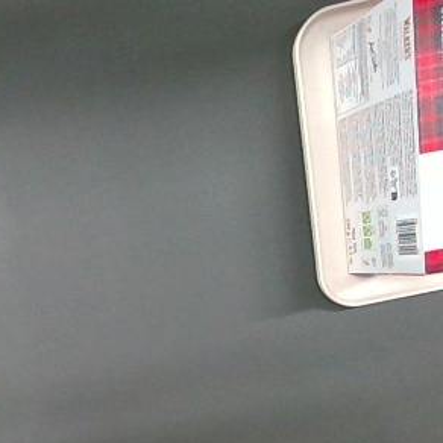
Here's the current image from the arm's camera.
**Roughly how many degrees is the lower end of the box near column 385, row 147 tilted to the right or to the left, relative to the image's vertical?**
To the right by 1°

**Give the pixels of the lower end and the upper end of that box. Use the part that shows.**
column 388, row 277 and column 384, row 1

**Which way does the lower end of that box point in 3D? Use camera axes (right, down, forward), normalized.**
x=0.12, y=0.99, z=0.01

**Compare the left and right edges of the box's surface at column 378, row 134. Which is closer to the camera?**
The right edge

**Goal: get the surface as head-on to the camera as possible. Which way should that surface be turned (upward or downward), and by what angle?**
Turn it upward by 7°

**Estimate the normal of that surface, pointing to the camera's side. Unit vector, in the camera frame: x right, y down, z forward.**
x=-0.92, y=0.12, z=-0.38

